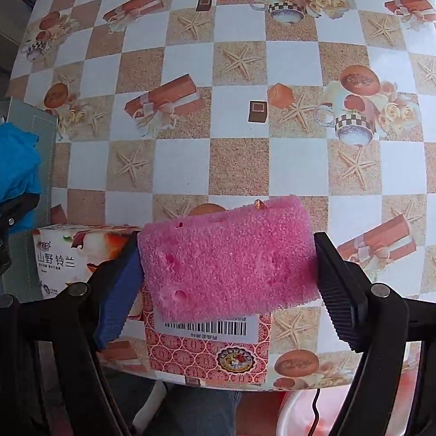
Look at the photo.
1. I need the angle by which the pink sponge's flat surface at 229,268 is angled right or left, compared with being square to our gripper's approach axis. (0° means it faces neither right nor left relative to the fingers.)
Left by 2°
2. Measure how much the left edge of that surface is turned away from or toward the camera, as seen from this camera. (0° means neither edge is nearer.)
Away from the camera by 2°
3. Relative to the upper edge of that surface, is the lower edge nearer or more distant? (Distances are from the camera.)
More distant
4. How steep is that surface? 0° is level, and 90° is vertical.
6°
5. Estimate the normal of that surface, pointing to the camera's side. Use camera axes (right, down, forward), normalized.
(-0.08, 0.13, -0.99)
